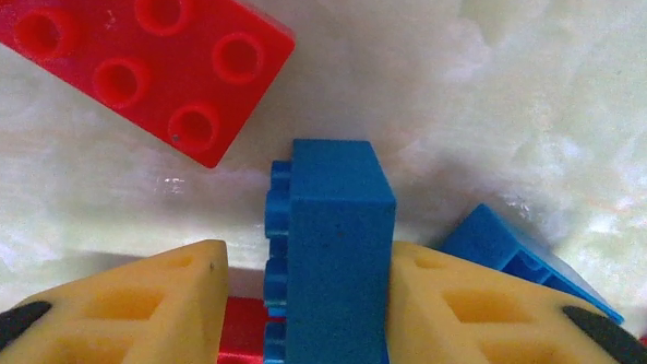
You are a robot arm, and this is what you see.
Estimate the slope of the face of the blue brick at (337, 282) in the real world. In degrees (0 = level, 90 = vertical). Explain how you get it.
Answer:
Normal (right, down, forward): x=0.06, y=0.37, z=-0.93
Up: x=0.06, y=0.41, z=-0.91
Result: 3°
